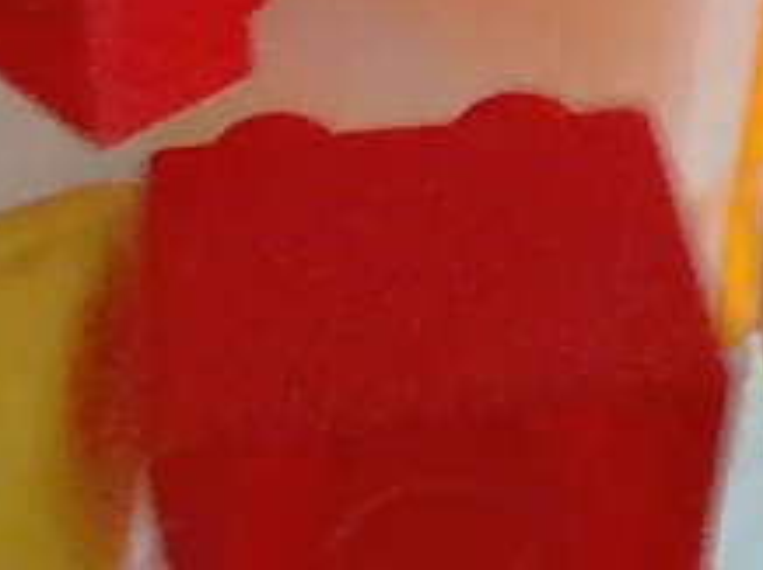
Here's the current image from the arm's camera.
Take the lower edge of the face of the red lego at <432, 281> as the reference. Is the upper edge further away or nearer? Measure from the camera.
further away
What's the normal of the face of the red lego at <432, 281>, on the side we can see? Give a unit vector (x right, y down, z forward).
[-0.01, -0.67, -0.75]
